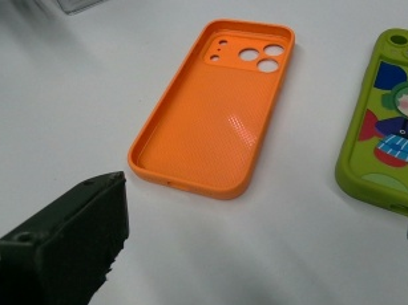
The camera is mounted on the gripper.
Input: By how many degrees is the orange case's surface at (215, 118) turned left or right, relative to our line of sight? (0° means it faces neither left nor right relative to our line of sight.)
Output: 10 degrees left.
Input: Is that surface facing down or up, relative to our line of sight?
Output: Up.
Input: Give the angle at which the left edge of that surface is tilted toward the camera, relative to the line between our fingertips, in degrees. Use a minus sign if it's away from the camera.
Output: -5
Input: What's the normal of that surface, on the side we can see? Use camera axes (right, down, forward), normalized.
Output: (-0.17, -0.57, -0.80)
